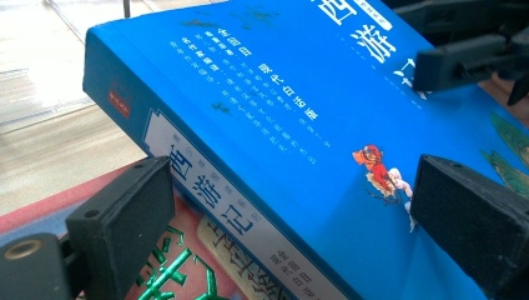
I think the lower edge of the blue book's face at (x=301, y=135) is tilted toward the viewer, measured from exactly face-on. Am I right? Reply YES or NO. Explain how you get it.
Normal (right, down, forward): (0.36, -0.50, -0.79)
Result: YES

